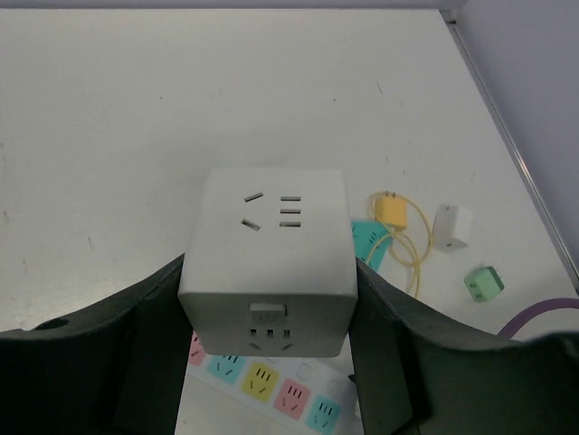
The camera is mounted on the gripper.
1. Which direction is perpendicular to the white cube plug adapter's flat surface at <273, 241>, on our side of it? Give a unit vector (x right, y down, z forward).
(0.02, -0.61, -0.79)
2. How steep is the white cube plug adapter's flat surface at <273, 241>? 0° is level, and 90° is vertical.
26°.
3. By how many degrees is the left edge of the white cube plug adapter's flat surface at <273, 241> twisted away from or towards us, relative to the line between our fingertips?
Towards by 1°.
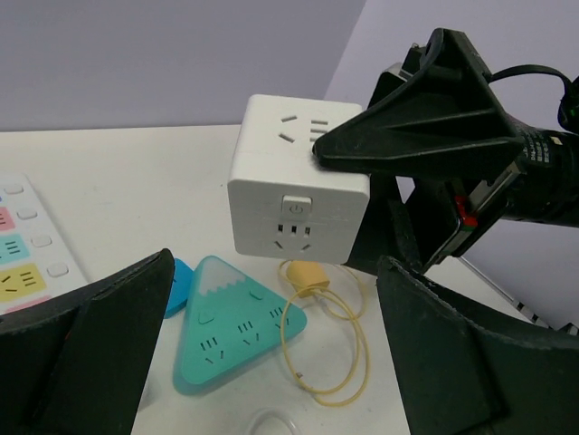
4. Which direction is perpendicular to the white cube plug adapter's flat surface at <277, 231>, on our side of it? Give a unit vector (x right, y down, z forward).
(-0.10, 0.77, -0.63)
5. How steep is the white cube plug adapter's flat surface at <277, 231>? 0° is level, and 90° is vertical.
76°.
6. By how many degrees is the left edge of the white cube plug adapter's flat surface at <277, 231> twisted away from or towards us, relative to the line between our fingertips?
Away by 5°.
